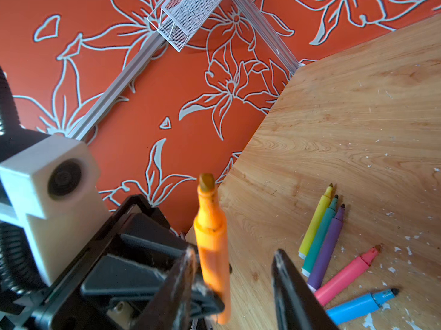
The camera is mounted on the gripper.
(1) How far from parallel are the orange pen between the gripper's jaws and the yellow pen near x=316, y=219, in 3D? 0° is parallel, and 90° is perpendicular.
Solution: 59°
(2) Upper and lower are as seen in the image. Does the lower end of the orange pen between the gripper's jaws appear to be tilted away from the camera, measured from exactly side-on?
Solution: yes
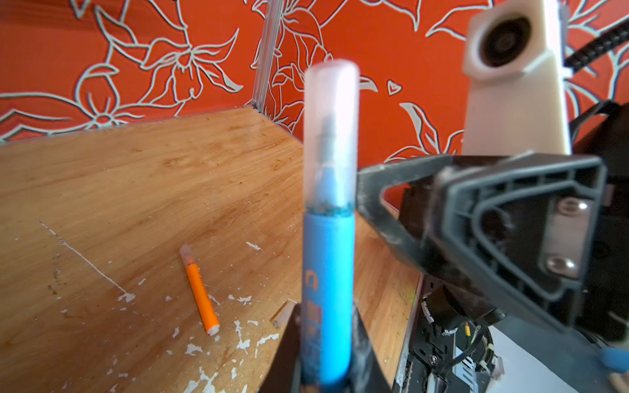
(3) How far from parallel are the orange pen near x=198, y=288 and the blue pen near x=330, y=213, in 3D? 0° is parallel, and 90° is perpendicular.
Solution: 51°
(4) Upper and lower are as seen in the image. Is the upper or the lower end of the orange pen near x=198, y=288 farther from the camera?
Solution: upper
